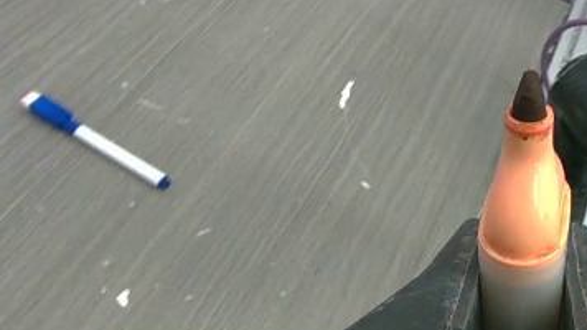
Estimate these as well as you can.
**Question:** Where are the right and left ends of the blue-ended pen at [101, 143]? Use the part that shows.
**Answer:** [168, 186] and [25, 96]

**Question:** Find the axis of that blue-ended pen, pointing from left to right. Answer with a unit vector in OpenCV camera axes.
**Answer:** x=0.82, y=0.56, z=-0.15

